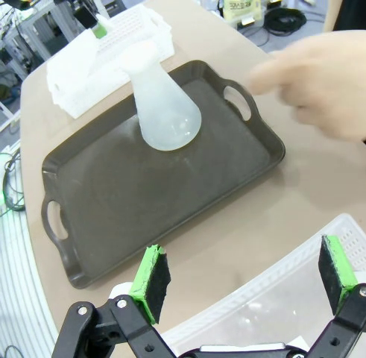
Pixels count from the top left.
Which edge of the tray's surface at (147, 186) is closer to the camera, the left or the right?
right
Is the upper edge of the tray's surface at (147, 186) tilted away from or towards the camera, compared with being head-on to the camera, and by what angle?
away by 26 deg
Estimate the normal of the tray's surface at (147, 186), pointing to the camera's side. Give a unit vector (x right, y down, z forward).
(-0.30, -0.42, -0.86)
